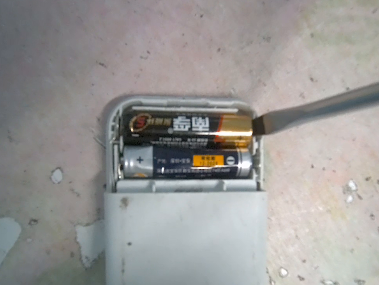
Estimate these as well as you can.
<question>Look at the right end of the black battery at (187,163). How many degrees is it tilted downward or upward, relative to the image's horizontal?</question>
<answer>Down by 2 degrees.</answer>
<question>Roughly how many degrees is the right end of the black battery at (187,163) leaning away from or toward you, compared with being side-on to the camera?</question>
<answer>Away by 7 degrees.</answer>
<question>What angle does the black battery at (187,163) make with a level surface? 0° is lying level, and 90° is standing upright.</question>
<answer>0 degrees.</answer>
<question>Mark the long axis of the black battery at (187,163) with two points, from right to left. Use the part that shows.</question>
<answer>(252,166) and (122,161)</answer>
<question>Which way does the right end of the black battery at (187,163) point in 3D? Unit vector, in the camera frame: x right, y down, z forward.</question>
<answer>x=0.99, y=0.04, z=0.13</answer>
